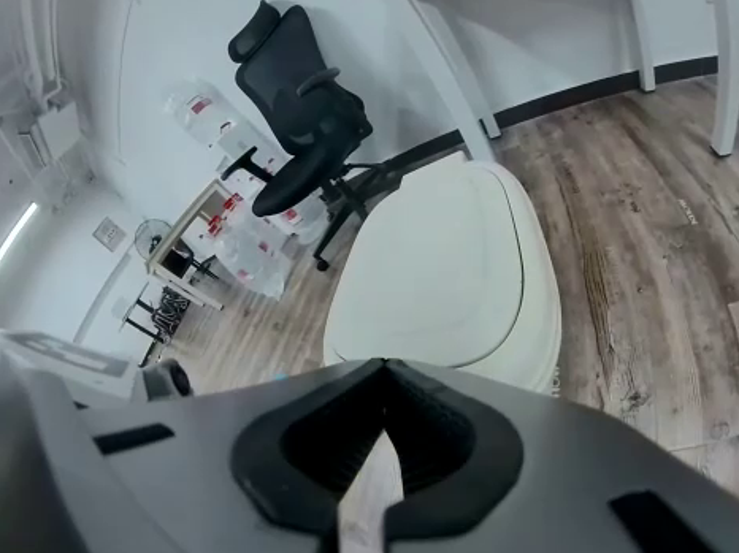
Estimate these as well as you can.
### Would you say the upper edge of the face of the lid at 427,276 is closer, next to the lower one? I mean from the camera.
No.

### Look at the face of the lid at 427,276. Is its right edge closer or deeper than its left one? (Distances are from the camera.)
Closer.

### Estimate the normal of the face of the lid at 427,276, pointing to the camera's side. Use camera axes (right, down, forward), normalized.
x=-0.60, y=-0.54, z=-0.59

